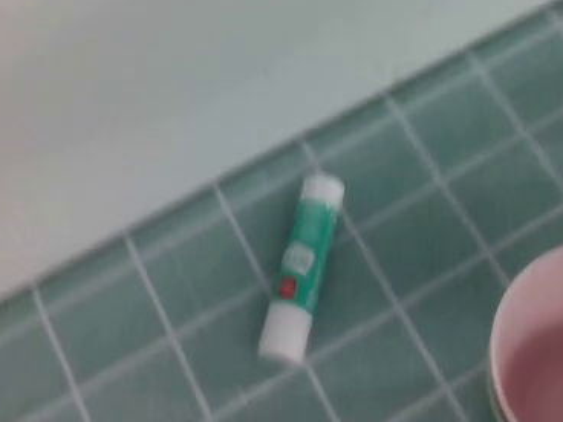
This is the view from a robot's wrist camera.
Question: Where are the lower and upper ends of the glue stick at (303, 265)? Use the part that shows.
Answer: (279, 360) and (326, 175)

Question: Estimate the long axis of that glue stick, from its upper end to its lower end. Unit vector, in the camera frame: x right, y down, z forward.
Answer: x=-0.25, y=0.91, z=-0.33

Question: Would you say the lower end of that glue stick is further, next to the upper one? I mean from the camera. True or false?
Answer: false

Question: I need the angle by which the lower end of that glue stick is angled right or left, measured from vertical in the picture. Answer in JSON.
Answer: {"direction": "left", "degrees": 14}

